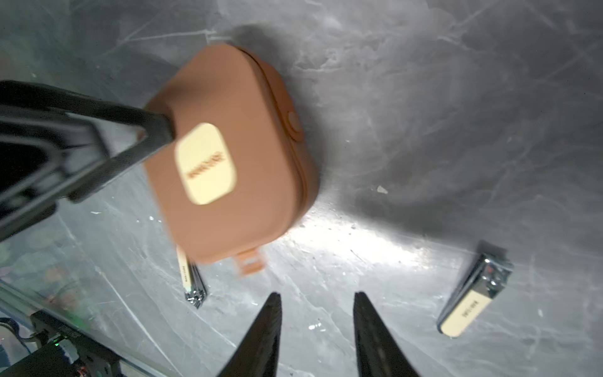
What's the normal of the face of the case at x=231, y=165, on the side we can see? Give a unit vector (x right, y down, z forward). (-0.37, 0.17, -0.91)
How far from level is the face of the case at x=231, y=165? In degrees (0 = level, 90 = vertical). 4 degrees
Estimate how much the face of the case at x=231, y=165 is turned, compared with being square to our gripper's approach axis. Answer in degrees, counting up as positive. 17
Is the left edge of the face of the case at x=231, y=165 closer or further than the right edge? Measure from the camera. further
